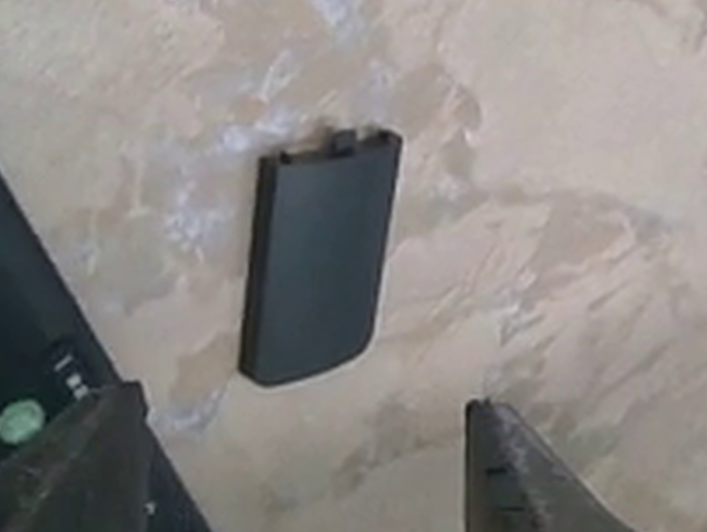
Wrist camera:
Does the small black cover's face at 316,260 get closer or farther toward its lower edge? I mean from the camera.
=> Farther
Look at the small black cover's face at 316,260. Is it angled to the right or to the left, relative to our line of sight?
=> Right
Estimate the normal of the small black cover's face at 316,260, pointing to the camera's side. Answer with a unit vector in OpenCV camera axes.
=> (0.64, 0.41, -0.65)
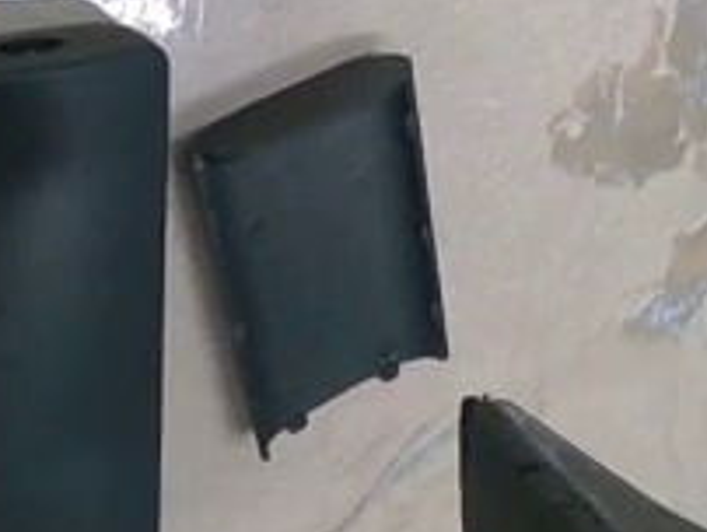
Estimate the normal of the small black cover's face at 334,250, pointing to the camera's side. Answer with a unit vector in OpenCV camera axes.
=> (0.56, 0.46, -0.69)
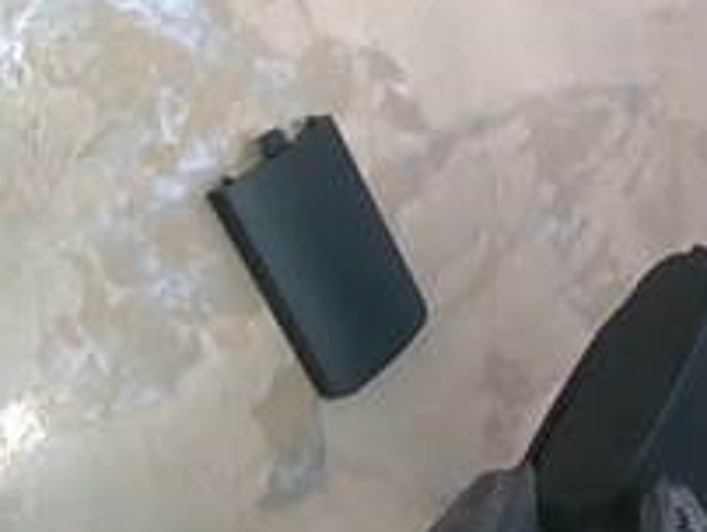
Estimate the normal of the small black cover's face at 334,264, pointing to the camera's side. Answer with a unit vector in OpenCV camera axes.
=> (0.66, -0.09, -0.75)
